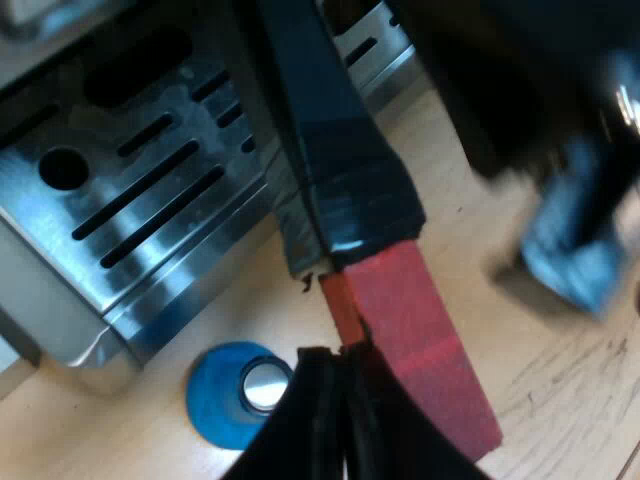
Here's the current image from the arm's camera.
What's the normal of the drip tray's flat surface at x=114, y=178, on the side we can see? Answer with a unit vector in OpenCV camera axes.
[0.32, -0.27, -0.91]
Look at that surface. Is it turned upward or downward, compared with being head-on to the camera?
Up.
